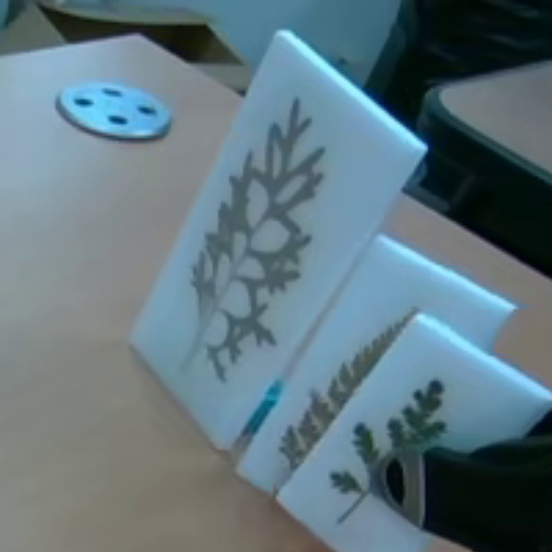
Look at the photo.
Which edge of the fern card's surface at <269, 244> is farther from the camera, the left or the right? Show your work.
Normal (right, down, forward): x=-0.69, y=-0.06, z=-0.72
Result: left

